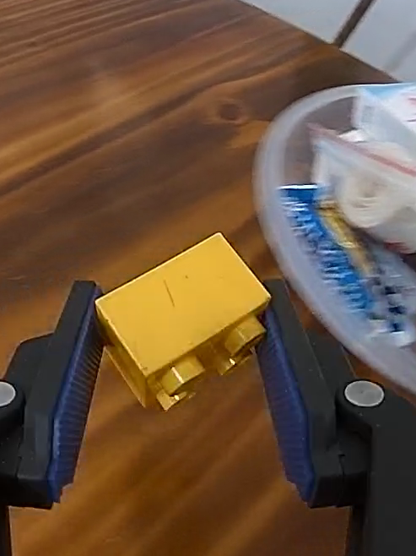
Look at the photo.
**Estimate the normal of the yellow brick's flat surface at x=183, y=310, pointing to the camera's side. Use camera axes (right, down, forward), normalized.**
(0.13, -0.45, -0.88)

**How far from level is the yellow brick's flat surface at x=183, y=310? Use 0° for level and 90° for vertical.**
10°

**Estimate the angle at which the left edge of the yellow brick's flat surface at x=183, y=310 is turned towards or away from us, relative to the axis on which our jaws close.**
3° towards us

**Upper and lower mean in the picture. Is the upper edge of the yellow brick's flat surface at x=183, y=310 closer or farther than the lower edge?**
farther

